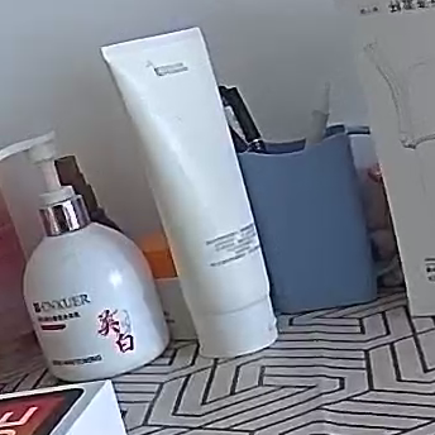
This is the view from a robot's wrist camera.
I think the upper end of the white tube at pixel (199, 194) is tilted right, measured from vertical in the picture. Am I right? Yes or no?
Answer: No.
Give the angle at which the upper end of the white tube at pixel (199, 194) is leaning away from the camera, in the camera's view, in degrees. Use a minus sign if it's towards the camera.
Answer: -4
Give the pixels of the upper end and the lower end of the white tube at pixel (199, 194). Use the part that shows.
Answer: (154, 36) and (238, 355)
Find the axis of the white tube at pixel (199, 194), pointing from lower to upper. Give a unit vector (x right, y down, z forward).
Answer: x=-0.22, y=-0.97, z=-0.10
